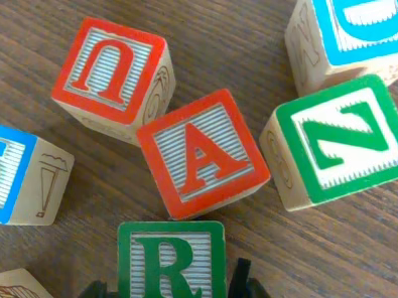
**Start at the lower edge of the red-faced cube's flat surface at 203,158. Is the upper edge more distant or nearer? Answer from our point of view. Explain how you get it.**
Normal (right, down, forward): (-0.02, -0.23, -0.97)
Result: more distant

